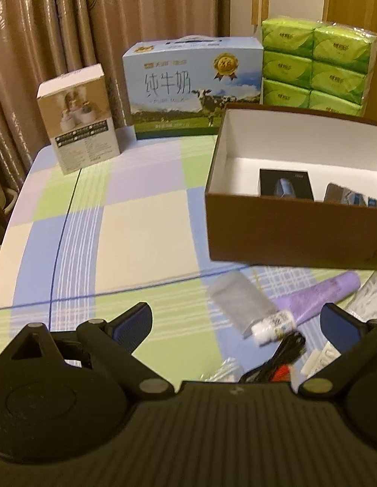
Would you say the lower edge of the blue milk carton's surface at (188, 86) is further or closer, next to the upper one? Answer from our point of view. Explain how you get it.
Normal (right, down, forward): [-0.03, 0.78, -0.63]
Result: further

